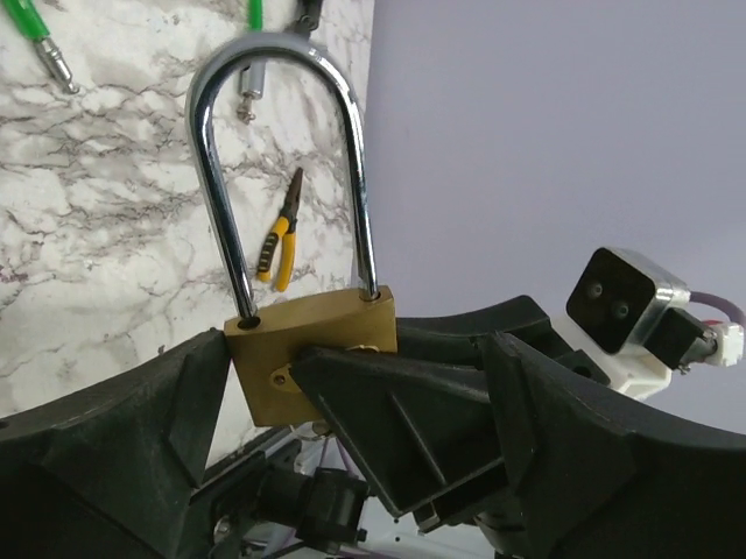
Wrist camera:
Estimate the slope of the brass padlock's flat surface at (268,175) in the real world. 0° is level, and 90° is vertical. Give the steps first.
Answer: Normal (right, down, forward): x=0.95, y=0.10, z=-0.30
Up: x=0.95, y=0.10, z=-0.31
Result: 0 degrees
